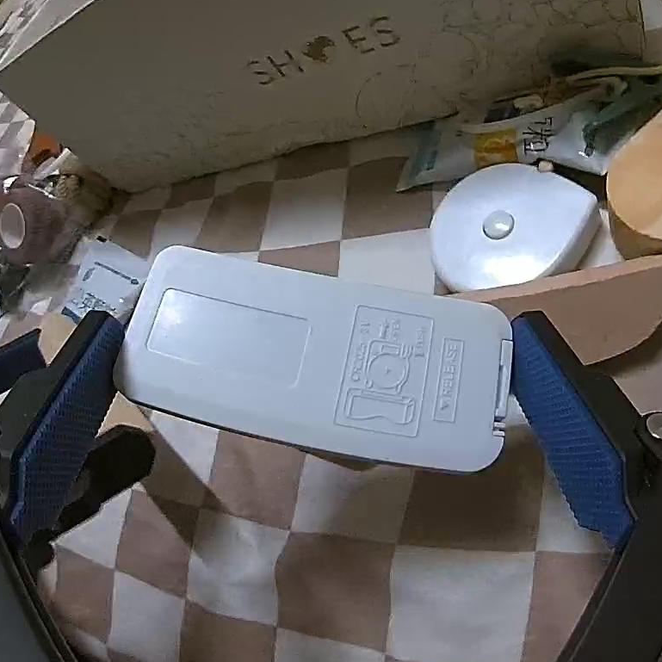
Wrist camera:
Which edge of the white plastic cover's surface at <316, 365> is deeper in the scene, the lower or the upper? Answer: Upper.
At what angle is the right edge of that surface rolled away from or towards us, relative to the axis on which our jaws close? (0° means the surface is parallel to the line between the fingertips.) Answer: 0 degrees.
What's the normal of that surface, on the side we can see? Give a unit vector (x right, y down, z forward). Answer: [0.02, -0.31, -0.95]
